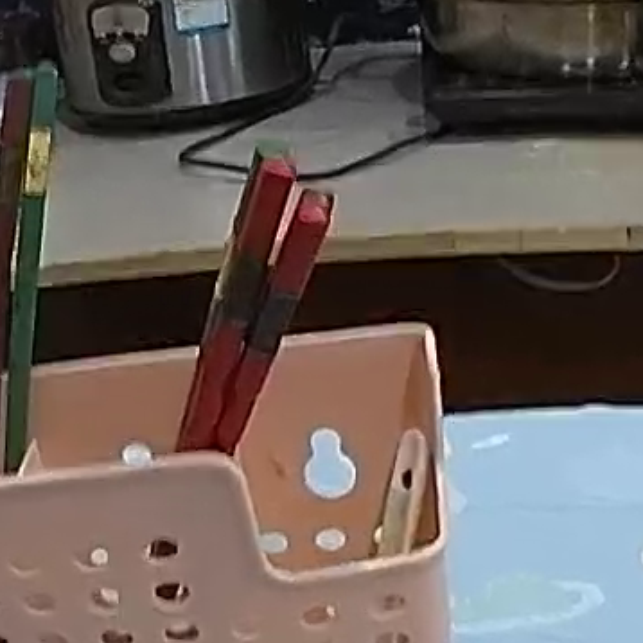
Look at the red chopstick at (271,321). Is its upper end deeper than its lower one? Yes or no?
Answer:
No
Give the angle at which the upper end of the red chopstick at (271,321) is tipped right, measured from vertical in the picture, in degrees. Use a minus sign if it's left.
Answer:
21
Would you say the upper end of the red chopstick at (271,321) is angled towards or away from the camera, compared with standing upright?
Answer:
Towards
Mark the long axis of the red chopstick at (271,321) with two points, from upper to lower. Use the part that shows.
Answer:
(322,191) and (222,451)
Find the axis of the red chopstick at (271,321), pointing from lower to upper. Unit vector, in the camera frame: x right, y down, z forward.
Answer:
x=0.32, y=-0.77, z=-0.55
